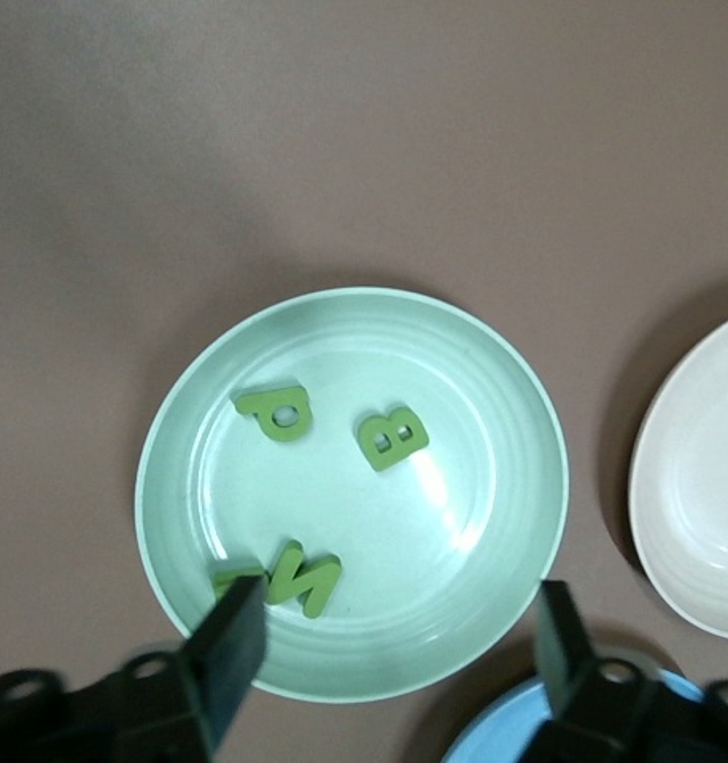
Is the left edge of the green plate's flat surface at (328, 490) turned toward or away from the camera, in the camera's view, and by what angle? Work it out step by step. Normal (right, down, forward): x=0.10, y=0.14, z=-0.99
Result: 3° toward
